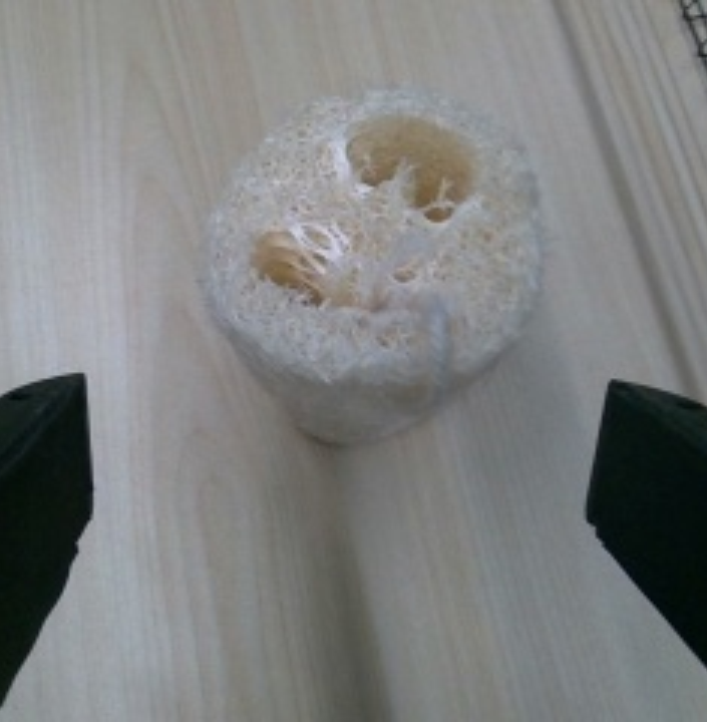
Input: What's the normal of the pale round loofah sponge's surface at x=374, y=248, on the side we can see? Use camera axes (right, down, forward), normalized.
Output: [-0.05, -0.37, -0.93]
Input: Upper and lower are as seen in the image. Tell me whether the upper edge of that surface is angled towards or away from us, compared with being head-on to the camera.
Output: away from us
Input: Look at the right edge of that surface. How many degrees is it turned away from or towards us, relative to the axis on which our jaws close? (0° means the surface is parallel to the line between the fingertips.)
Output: 9 degrees towards us
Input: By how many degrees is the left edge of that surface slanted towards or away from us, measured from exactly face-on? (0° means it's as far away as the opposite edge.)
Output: 2 degrees away from us
